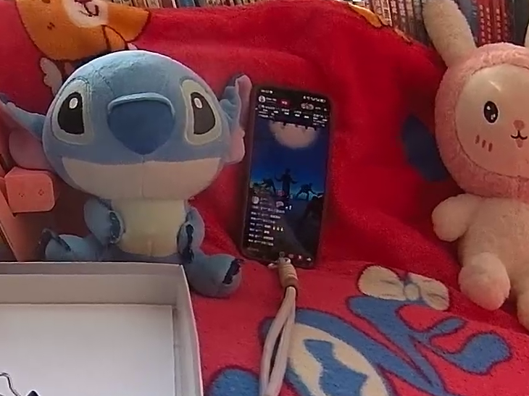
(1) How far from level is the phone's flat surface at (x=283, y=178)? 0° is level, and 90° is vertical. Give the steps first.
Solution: Normal (right, down, forward): (0.08, 0.00, -1.00)
Up: (0.10, -0.95, -0.30)
Result: 72 degrees
